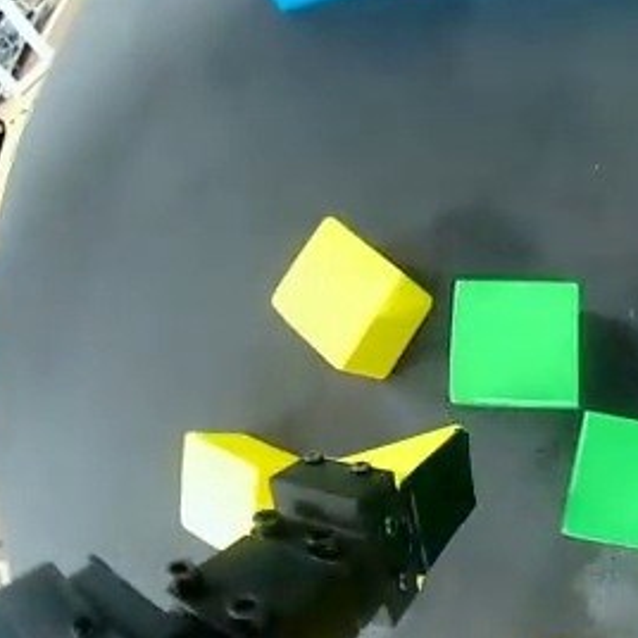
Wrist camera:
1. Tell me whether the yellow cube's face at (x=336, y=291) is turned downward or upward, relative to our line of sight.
up
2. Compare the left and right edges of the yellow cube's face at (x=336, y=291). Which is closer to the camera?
right
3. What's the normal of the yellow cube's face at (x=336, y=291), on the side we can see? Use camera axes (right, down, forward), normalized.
[-0.48, -0.22, -0.85]
